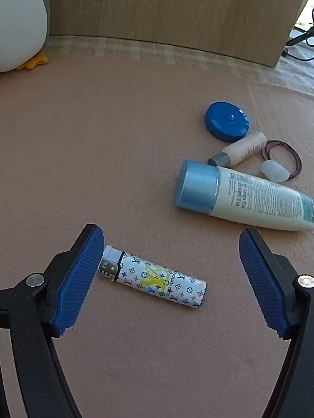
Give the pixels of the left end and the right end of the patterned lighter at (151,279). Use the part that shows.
(100,258) and (203,296)
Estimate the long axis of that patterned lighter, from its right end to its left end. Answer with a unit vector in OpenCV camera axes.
[-0.93, -0.37, -0.02]
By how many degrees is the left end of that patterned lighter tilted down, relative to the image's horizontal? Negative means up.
-20
